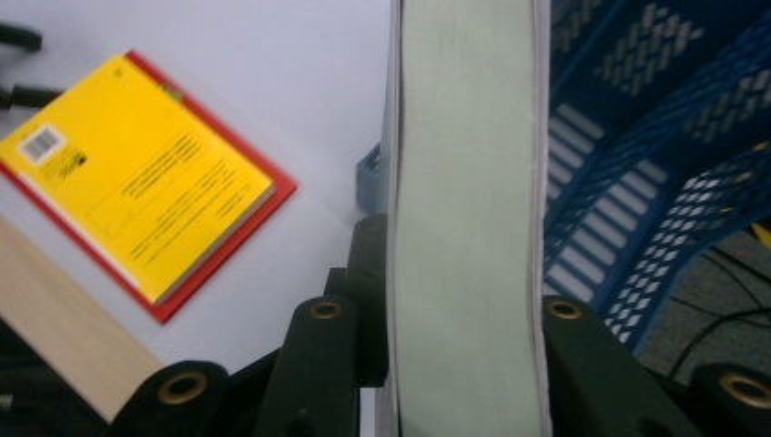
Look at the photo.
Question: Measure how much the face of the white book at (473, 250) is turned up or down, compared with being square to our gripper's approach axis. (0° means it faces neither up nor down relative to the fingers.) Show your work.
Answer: Normal (right, down, forward): (-0.04, -0.05, -1.00)
Fingers: (-0.01, -0.31, 0.95)
Result: 21 degrees up

